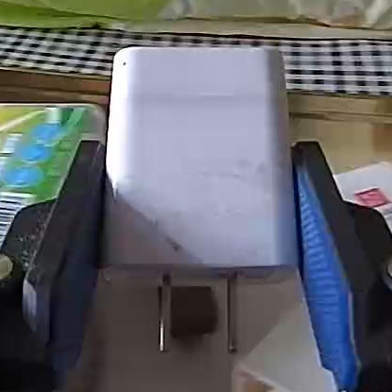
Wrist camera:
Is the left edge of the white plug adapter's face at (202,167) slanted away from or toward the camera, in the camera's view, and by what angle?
0 degrees
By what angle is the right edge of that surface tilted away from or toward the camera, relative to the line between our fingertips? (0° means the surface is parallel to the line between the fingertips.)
1 degree toward the camera
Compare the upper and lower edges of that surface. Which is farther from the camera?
the upper edge
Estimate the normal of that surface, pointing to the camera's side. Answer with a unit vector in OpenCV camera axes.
[-0.01, -0.27, -0.96]
